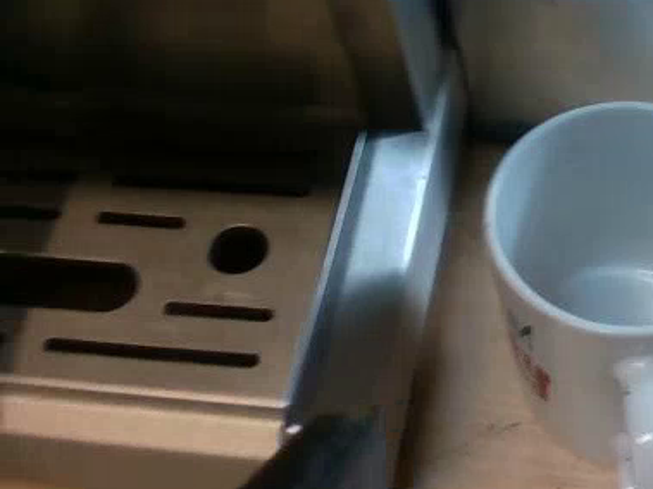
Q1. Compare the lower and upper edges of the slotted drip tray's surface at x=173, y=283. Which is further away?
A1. Upper

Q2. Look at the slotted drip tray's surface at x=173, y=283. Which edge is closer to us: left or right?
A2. Right

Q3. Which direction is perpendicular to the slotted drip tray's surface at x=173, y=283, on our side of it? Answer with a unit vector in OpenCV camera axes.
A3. (-0.23, -0.55, -0.81)

